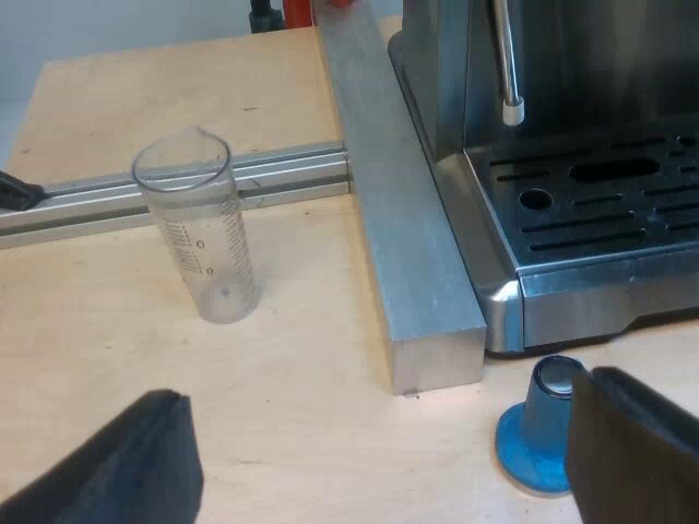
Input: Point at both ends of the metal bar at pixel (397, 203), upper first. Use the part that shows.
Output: (341, 4) and (450, 388)
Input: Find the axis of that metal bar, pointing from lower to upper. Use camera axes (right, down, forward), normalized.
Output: x=-0.13, y=-0.69, z=0.71
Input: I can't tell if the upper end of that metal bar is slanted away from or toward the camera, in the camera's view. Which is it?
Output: away from the camera
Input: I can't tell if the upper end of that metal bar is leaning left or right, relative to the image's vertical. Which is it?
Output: left
